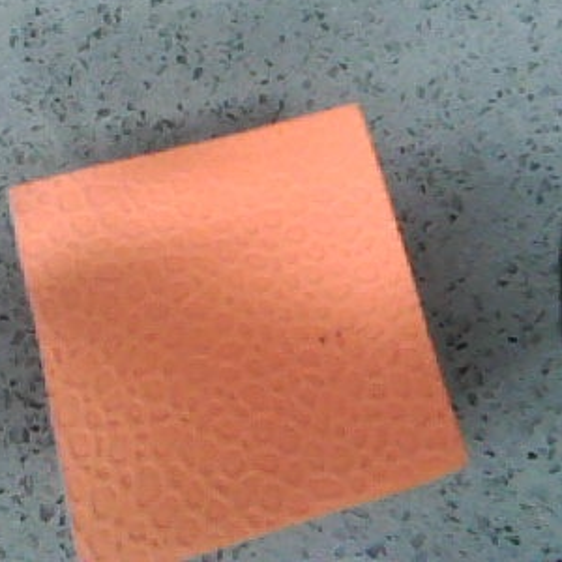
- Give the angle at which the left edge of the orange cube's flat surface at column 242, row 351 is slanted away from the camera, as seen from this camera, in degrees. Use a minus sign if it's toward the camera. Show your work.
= Normal (right, down, forward): (0.10, -0.11, -0.99)
Result: -3
